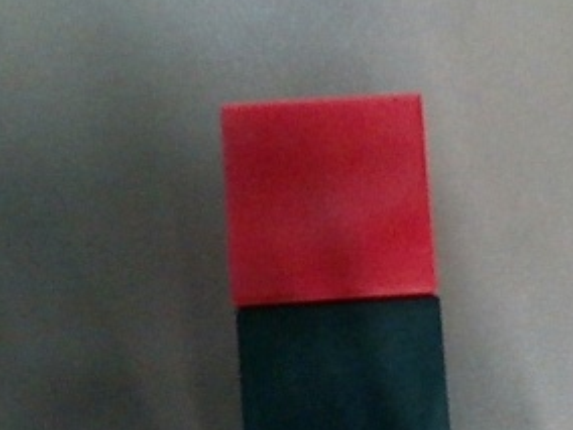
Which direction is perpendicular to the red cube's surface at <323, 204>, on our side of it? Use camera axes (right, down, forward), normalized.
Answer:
[-0.09, -0.24, -0.97]
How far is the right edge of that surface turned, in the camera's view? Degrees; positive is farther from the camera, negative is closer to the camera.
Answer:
-2
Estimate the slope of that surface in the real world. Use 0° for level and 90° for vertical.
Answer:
1 deg.
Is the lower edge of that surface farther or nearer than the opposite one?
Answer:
Nearer.
